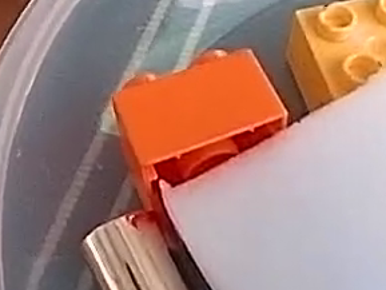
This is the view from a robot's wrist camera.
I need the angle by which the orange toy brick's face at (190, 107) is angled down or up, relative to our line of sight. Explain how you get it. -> Normal (right, down, forward): x=0.02, y=-0.47, z=-0.88
Result: Up by 31 degrees.
